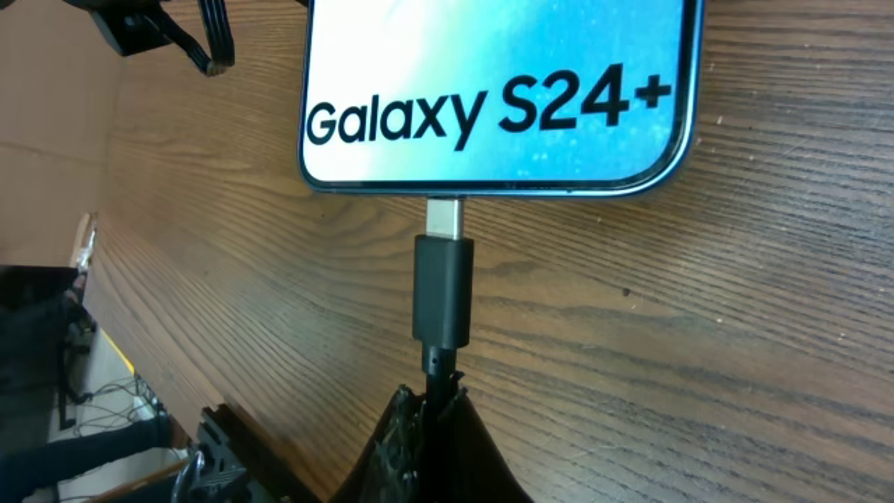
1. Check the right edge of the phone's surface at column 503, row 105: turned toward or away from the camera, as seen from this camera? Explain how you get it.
Normal (right, down, forward): [-0.45, -0.01, -0.89]
Result: toward the camera
